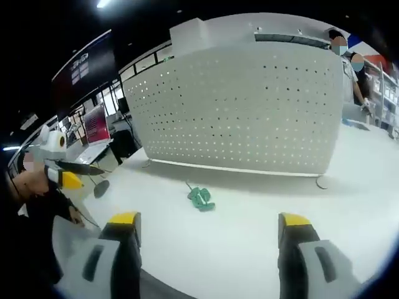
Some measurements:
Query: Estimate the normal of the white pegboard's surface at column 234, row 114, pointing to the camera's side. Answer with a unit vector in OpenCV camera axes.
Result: (-0.40, 0.52, -0.75)
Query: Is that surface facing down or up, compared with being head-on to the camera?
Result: Down.
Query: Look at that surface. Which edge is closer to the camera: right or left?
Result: Right.
